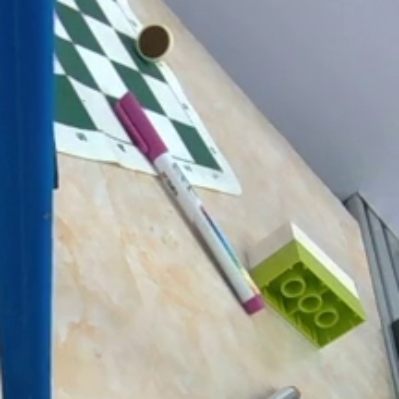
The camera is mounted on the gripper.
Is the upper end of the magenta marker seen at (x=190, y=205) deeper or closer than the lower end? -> deeper
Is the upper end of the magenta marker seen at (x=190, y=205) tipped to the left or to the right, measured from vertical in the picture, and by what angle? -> 33° left
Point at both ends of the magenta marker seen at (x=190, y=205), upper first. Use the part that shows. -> (x=120, y=98) and (x=259, y=310)
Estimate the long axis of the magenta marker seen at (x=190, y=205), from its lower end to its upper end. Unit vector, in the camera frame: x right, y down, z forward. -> x=-0.54, y=-0.80, z=0.24
